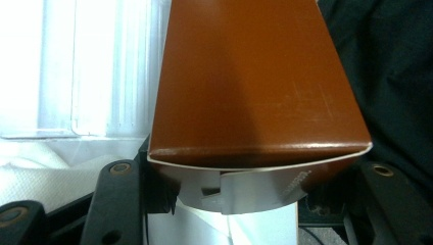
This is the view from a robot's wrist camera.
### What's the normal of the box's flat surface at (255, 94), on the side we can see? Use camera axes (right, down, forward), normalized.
x=-0.04, y=-0.46, z=-0.89

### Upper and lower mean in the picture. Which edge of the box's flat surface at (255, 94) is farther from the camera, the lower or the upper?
The upper edge

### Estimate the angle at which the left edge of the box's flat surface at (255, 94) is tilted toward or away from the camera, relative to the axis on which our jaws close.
2° away from the camera

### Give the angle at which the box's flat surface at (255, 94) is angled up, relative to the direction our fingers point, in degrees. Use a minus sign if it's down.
45

